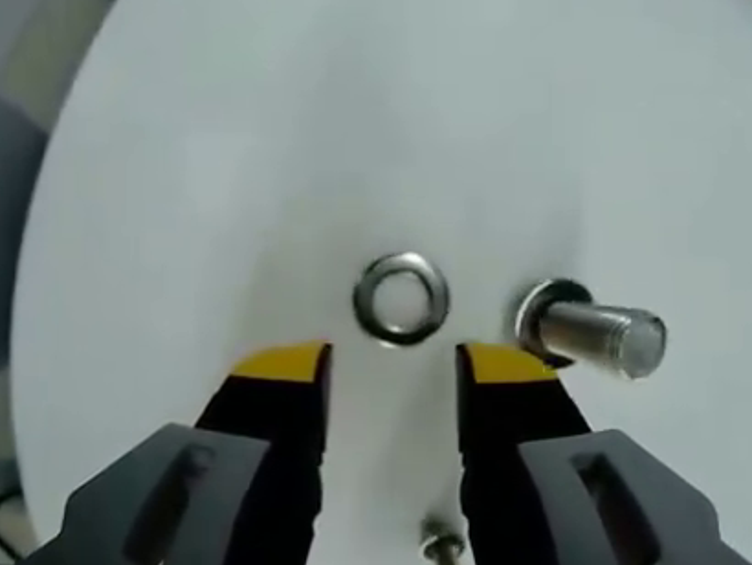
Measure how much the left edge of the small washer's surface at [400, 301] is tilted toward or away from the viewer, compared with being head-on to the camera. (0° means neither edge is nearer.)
3 deg toward the viewer
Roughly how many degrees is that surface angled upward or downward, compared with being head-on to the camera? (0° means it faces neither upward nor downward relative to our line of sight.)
5 deg downward
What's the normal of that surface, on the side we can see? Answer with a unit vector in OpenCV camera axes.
x=-0.01, y=0.03, z=-1.00
